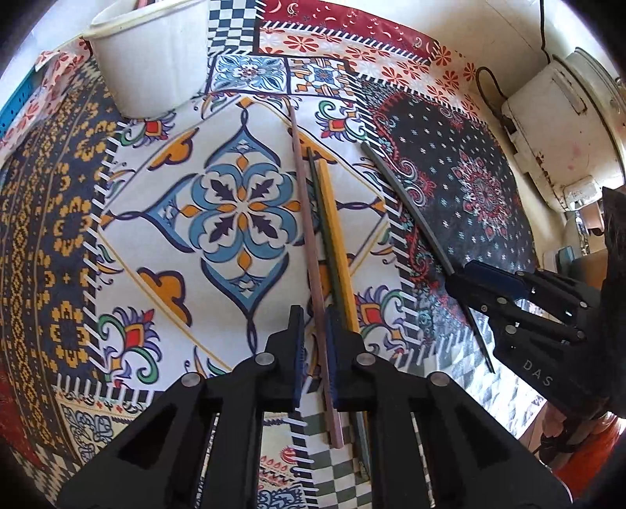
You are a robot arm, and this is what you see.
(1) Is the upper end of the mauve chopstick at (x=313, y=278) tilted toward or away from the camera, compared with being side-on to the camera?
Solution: Away from the camera.
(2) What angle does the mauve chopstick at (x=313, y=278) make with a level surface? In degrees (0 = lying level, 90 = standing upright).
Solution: 0 degrees.
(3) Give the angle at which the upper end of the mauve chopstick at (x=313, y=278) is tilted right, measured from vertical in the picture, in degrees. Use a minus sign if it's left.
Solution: -7
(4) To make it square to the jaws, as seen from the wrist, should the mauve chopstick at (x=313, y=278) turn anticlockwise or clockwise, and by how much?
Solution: Turn it clockwise by 8 degrees.
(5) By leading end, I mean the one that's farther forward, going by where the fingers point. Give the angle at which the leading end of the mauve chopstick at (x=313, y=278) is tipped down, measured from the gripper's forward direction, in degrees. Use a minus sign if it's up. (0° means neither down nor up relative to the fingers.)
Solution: -62
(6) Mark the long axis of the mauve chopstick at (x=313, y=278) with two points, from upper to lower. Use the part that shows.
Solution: (x=292, y=105) and (x=335, y=448)
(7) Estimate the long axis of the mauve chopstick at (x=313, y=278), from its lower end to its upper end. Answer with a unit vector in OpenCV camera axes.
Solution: x=-0.12, y=-0.97, z=0.20
